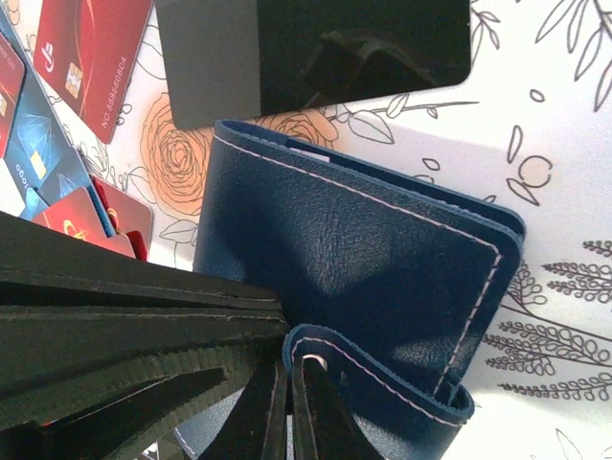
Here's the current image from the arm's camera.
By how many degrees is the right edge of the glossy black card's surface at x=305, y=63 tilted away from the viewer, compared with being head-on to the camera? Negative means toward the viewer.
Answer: -31
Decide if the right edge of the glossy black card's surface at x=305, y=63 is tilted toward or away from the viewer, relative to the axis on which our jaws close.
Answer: toward the viewer
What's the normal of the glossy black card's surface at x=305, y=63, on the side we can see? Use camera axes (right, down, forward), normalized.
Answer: (-0.51, 0.21, -0.84)
